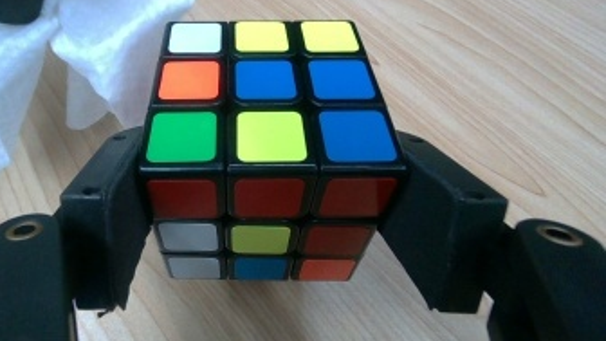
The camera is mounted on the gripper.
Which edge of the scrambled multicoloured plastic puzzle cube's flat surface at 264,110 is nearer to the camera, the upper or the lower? lower
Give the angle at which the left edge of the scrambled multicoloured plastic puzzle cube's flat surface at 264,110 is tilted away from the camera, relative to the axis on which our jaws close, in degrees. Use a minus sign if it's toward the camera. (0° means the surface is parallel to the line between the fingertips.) 2
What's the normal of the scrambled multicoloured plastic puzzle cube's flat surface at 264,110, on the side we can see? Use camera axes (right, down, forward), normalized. (0.13, -0.57, -0.81)
